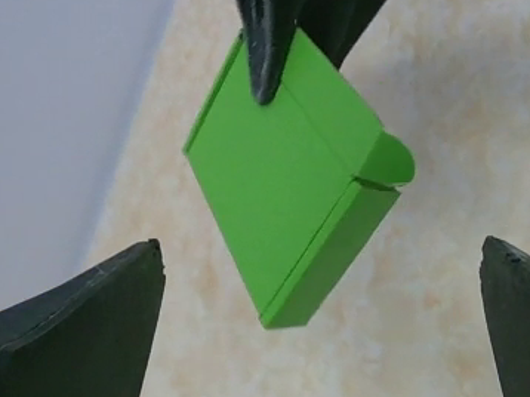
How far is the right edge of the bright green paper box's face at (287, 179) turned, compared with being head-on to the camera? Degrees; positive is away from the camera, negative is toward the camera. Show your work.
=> Normal (right, down, forward): [-0.81, -0.13, -0.58]
Result: -52
